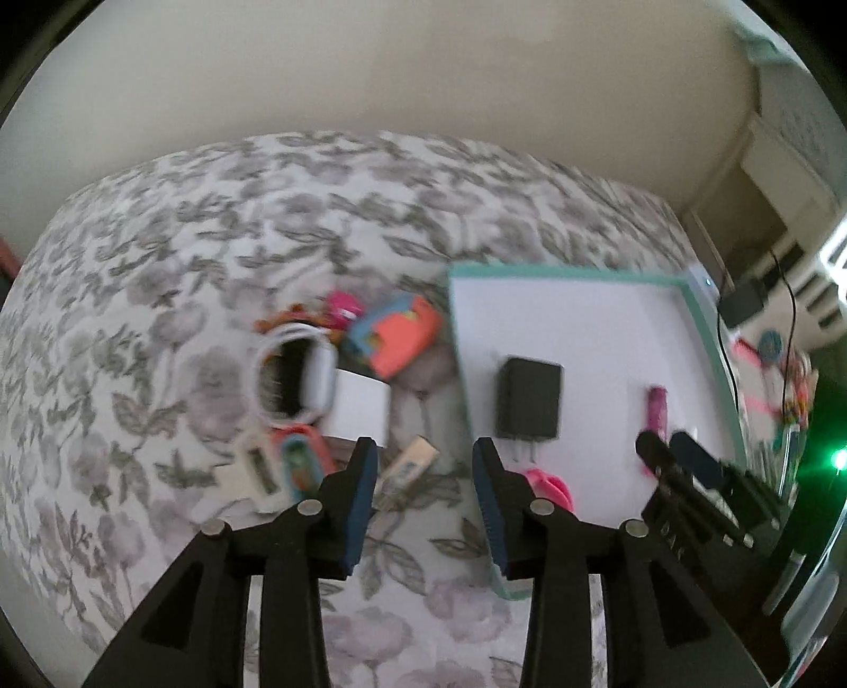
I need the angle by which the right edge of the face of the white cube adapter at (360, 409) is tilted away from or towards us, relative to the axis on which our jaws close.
34 deg away

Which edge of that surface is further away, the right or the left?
right

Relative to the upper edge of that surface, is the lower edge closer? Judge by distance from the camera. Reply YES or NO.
YES

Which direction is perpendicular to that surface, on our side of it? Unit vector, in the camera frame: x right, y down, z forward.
x=0.58, y=-0.38, z=-0.72

